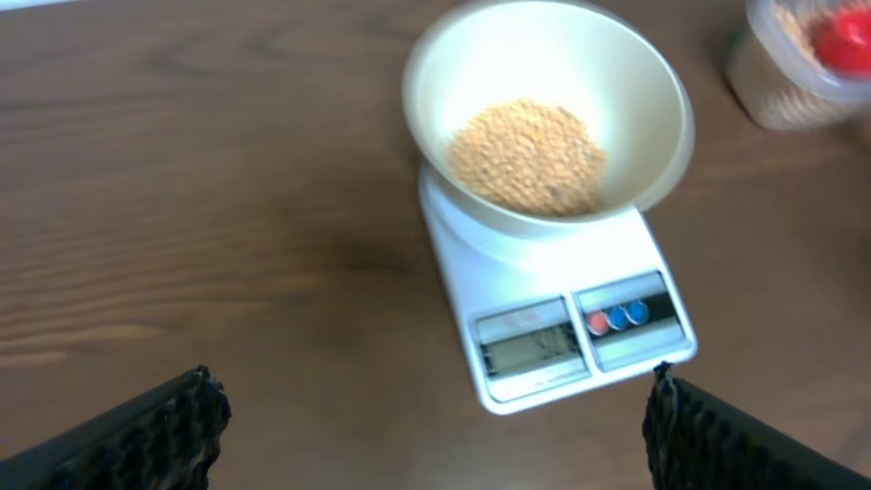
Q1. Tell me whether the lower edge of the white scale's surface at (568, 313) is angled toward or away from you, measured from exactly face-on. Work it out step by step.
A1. Normal (right, down, forward): x=0.06, y=-0.28, z=-0.96
Result: Toward

